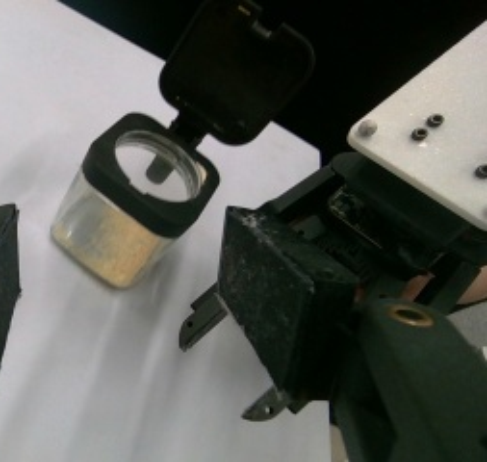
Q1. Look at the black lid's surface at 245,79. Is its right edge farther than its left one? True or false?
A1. False.

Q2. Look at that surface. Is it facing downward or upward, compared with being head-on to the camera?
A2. Down.

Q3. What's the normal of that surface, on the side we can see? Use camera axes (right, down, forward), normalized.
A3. [-0.25, 0.43, -0.87]

